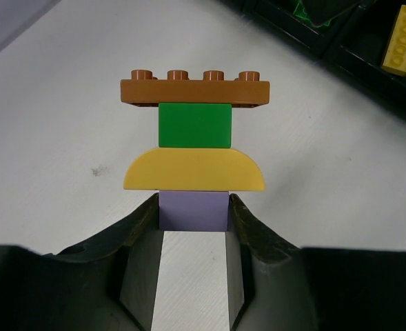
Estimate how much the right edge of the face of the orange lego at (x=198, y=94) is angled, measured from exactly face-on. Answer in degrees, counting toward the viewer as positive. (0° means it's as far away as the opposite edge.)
0
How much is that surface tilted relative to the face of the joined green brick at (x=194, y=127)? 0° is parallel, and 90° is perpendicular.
3 deg.
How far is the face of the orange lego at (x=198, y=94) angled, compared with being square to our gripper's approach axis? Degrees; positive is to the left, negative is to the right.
-1
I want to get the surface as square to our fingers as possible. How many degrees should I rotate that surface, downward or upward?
Turn it down by 43 deg.
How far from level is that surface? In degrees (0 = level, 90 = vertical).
23 deg.
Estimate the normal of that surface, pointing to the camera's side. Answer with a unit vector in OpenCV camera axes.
(0.01, 0.12, -0.99)
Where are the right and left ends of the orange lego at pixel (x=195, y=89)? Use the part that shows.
(x=269, y=89) and (x=120, y=89)
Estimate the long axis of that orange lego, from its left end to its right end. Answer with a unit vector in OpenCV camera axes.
(1.00, -0.01, 0.02)
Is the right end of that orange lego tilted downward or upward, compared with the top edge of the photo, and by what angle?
0 deg.
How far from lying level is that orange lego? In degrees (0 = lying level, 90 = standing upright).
6 deg.
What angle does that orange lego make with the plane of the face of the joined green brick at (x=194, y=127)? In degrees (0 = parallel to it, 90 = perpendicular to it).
0 deg.
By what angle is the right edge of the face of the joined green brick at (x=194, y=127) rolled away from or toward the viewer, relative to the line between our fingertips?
Away by 1 deg.
